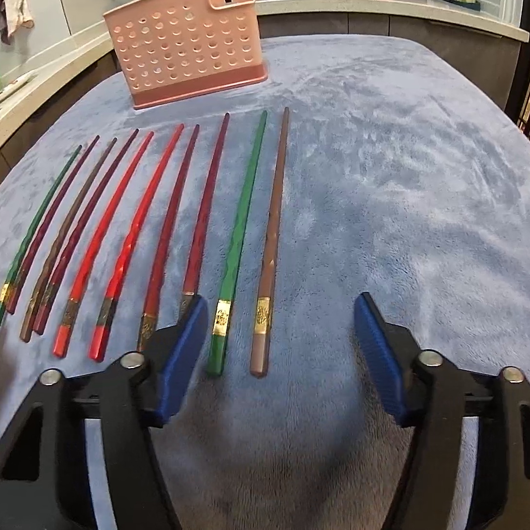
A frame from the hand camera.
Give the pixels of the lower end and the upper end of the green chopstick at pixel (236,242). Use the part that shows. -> (213,375) and (265,110)
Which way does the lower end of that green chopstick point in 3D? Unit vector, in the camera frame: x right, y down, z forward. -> (-0.10, 0.83, -0.55)
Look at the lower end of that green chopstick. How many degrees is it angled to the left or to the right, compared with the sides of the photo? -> to the left by 11 degrees
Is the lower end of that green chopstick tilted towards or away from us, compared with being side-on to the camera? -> towards us
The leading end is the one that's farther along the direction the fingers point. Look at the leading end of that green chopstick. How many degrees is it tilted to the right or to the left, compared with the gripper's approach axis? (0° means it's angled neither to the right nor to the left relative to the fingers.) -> to the right by 4 degrees
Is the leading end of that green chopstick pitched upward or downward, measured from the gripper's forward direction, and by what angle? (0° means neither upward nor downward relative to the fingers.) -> upward by 34 degrees
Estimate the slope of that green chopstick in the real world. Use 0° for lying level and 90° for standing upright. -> 1 degree
